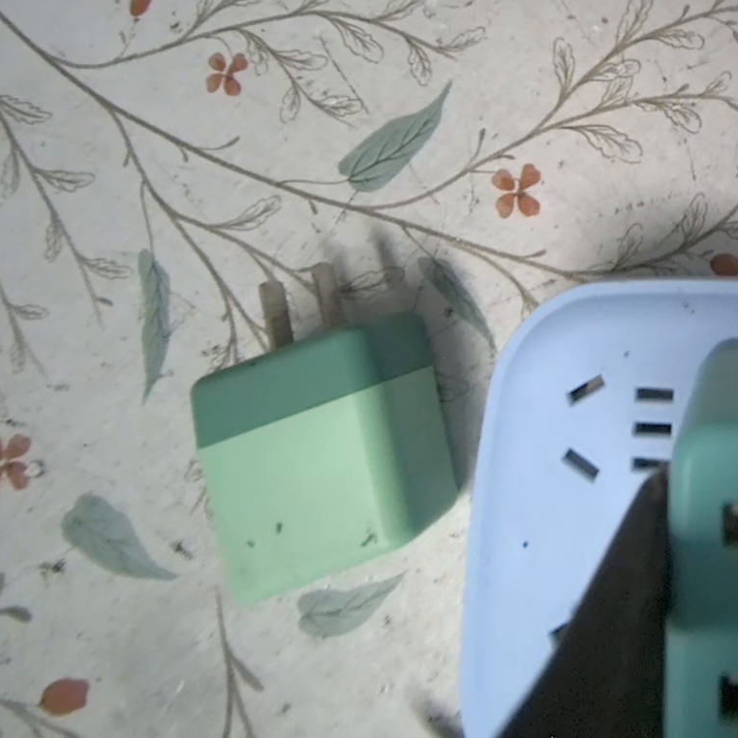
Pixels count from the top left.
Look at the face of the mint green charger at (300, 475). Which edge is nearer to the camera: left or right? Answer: The right edge
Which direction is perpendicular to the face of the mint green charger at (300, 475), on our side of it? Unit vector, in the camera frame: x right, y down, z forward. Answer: [-0.51, 0.14, -0.85]
